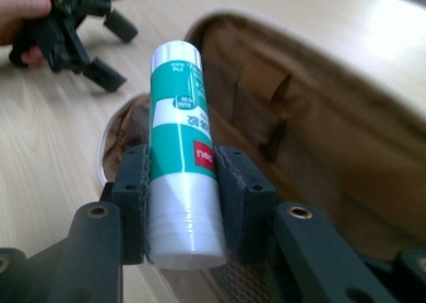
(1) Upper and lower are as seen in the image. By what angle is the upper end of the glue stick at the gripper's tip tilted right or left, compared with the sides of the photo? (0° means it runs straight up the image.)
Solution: 3° left
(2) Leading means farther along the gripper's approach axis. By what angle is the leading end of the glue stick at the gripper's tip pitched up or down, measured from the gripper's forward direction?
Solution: 39° up
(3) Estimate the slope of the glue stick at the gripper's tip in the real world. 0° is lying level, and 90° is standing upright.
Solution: 3°
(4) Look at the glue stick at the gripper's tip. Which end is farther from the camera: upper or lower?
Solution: upper
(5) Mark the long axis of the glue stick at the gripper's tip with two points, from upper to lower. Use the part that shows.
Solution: (175, 41) and (188, 269)
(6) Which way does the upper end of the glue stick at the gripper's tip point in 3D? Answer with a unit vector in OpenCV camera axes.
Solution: (-0.11, -0.83, 0.54)
